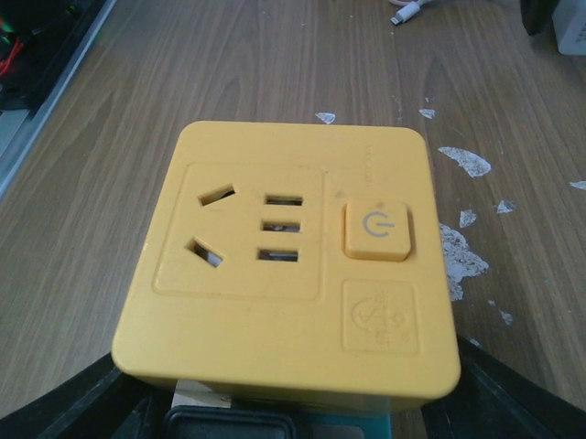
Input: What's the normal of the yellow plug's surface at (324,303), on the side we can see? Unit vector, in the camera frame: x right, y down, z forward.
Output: [-0.05, -0.52, -0.85]
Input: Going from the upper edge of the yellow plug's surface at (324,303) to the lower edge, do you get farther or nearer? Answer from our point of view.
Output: Nearer
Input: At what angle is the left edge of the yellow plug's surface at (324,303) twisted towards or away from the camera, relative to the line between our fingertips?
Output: Away by 2°
